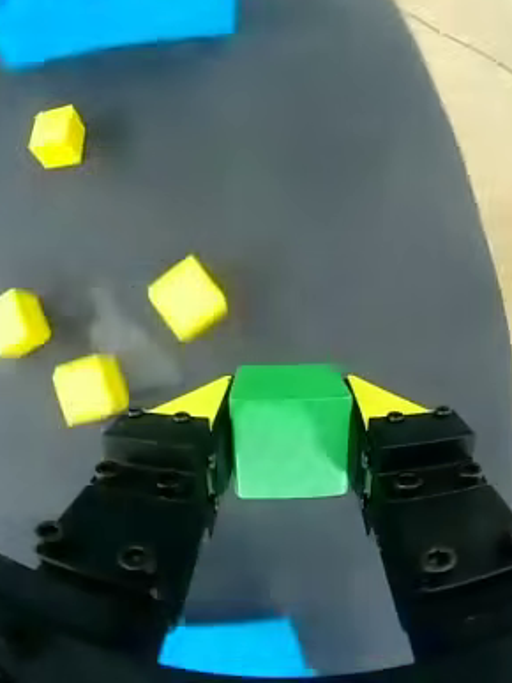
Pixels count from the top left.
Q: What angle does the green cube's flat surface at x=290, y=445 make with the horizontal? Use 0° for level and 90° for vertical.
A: 9 degrees
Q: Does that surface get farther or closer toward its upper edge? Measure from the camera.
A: closer
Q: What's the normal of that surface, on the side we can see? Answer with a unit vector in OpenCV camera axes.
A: (-0.09, 0.11, -0.99)
